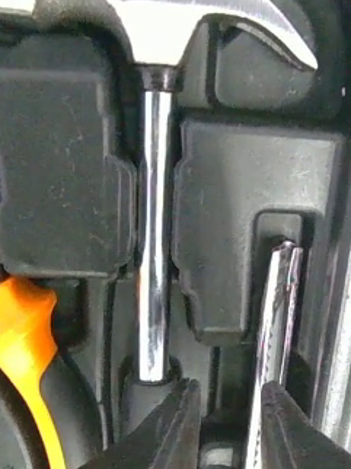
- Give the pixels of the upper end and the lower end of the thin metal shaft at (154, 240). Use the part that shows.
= (156, 90) and (152, 382)
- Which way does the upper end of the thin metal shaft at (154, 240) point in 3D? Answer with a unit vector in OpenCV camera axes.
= [0.03, -0.95, -0.30]
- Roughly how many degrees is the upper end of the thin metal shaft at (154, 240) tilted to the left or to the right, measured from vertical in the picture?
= 1 degree right.
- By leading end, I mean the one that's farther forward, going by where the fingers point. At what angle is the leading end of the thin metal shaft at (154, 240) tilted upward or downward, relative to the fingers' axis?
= 66 degrees up.
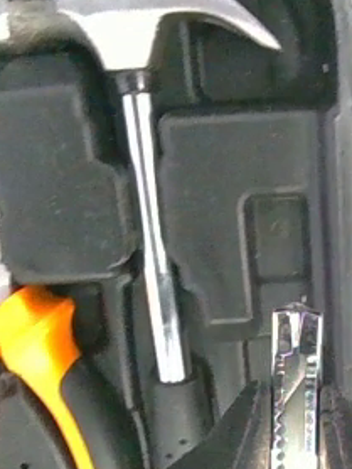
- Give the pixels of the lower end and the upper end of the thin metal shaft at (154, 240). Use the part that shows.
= (172, 383) and (135, 90)
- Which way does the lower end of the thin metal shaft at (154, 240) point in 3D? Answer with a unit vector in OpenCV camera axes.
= [0.10, 0.96, 0.26]
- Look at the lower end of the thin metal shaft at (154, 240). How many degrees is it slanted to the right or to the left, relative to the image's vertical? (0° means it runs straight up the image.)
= 7 degrees right.
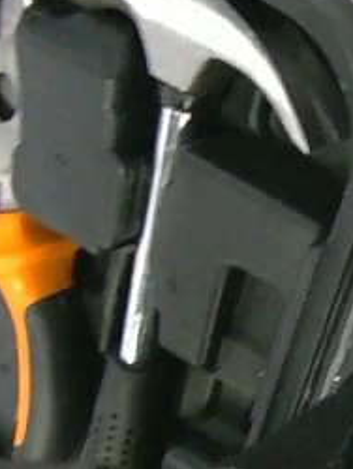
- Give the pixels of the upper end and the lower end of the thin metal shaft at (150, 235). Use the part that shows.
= (170, 106) and (130, 366)
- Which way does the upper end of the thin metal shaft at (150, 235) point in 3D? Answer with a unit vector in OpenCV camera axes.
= [0.14, -0.85, -0.51]
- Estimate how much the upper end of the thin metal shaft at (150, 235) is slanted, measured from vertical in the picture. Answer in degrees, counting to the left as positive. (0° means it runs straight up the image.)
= -9
